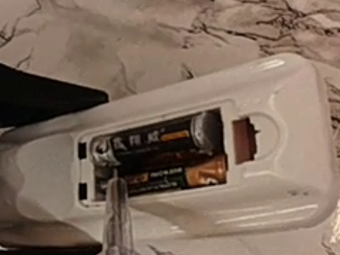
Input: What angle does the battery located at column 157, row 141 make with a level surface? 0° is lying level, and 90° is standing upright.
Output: 15°
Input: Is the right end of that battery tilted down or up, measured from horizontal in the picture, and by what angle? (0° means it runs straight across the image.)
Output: 11° up
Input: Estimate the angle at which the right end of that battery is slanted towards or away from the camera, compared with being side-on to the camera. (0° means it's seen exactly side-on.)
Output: 34° towards the camera
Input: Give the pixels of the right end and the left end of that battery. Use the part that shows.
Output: column 223, row 128 and column 90, row 154
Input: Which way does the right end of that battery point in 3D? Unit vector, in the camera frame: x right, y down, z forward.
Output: (0.83, -0.18, -0.52)
